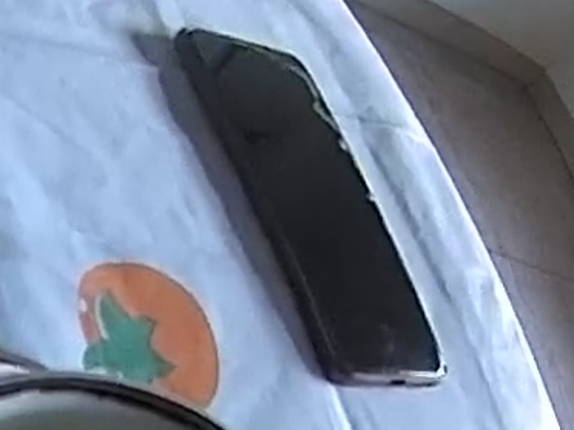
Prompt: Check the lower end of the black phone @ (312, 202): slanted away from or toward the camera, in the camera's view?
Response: Toward

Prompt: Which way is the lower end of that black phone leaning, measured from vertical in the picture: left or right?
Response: Right

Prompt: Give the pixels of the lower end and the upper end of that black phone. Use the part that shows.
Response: (401, 395) and (205, 19)

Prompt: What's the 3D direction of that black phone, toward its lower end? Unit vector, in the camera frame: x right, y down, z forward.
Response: x=0.40, y=0.85, z=-0.34

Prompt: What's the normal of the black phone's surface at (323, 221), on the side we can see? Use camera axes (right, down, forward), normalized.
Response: x=0.65, y=-0.52, z=-0.55

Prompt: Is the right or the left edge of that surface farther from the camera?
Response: The right edge

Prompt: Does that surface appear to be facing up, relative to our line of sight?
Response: Yes

